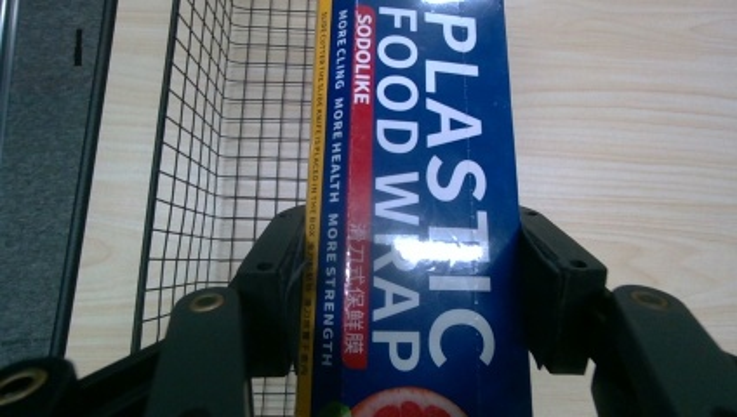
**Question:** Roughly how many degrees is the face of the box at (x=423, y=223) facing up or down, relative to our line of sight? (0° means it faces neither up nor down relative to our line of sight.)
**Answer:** 13° up

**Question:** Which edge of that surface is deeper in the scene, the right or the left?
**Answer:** The right edge

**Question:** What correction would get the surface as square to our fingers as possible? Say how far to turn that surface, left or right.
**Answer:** Turn it 7° left

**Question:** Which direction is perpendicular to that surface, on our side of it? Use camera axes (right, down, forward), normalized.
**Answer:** [0.11, -0.25, -0.96]

